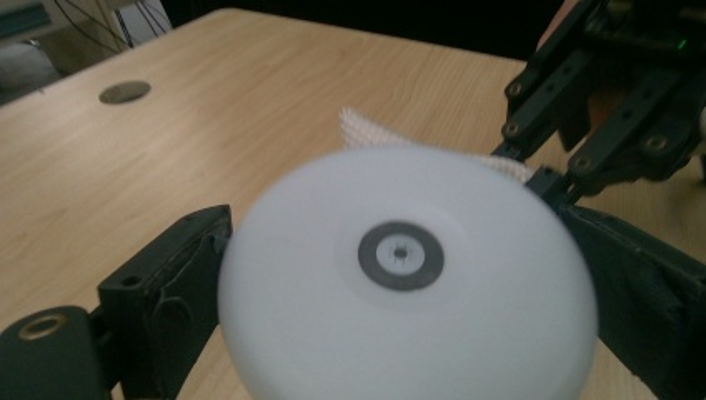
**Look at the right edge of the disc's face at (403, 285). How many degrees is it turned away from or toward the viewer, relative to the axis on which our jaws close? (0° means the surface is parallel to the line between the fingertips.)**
toward the viewer by 3°

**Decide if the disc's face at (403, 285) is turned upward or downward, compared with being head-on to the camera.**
upward

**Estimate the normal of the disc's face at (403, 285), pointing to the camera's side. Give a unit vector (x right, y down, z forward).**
(-0.05, -0.65, -0.76)

